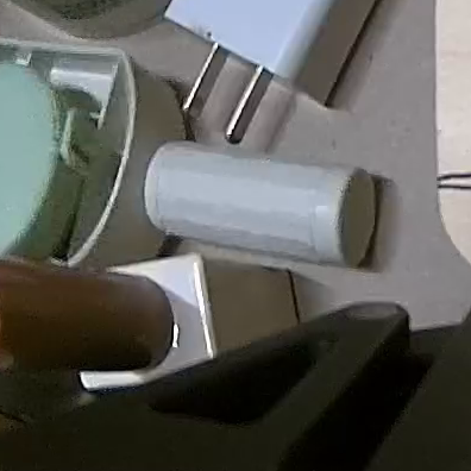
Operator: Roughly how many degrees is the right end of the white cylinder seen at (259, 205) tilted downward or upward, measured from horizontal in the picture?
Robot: down by 12°
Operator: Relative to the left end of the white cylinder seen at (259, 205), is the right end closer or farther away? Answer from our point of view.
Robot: closer
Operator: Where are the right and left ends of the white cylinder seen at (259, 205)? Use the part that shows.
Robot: (374, 228) and (145, 179)
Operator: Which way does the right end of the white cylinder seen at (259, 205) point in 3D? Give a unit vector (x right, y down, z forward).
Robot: (0.85, 0.17, -0.49)
